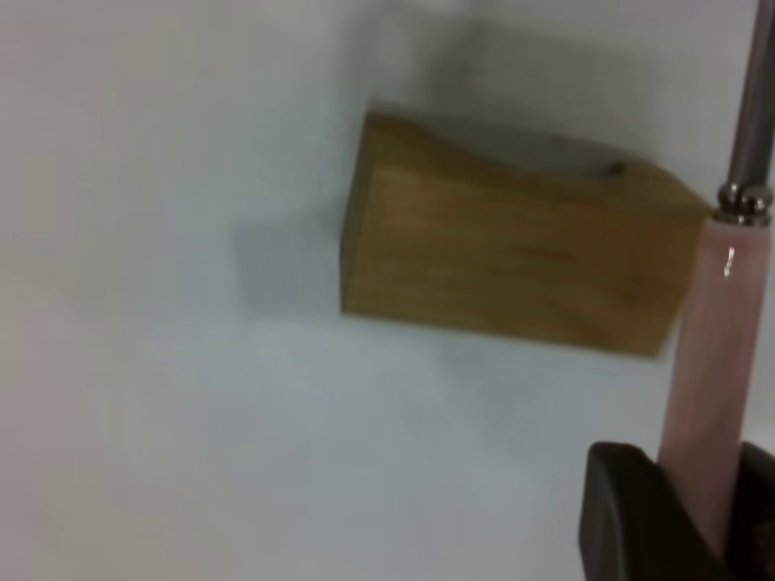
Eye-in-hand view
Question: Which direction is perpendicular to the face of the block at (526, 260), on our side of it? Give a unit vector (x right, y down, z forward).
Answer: [0.03, 0.47, -0.88]

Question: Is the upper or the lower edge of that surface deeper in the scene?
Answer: the lower edge

